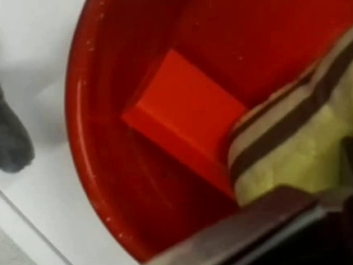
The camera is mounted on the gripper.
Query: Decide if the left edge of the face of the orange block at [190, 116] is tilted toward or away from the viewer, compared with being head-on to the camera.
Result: toward the viewer
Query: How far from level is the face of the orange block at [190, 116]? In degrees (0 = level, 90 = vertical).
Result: 48 deg
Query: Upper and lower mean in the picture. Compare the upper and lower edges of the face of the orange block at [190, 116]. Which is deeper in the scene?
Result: the upper edge
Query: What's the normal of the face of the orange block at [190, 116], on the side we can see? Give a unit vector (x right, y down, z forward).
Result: [0.42, -0.40, -0.81]
